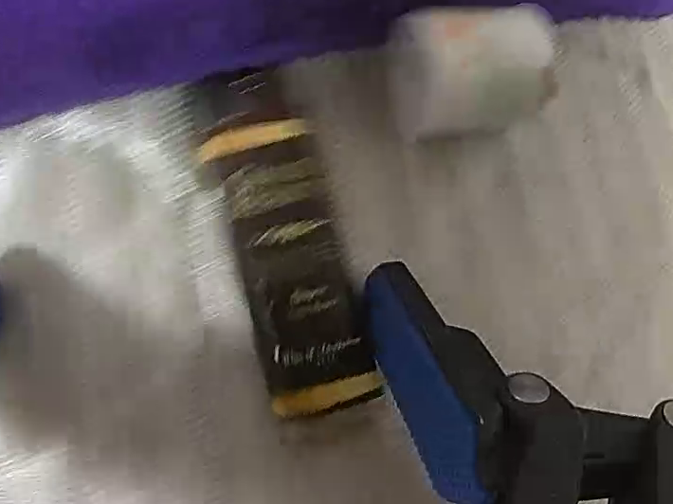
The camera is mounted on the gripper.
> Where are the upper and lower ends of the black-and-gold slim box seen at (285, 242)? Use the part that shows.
(236, 71) and (329, 414)
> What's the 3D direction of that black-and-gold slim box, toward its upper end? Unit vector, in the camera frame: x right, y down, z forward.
x=-0.29, y=-0.94, z=0.18
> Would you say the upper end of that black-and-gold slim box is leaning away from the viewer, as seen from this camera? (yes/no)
yes
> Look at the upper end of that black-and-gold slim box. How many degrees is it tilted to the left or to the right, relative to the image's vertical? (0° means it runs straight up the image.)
to the left by 15°
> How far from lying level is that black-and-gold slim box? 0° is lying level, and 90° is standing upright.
2°
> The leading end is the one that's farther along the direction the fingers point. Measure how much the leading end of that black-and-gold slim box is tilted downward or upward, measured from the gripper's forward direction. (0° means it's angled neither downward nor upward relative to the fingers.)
upward by 47°
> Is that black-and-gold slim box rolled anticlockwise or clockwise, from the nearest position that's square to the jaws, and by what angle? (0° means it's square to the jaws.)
anticlockwise by 16°
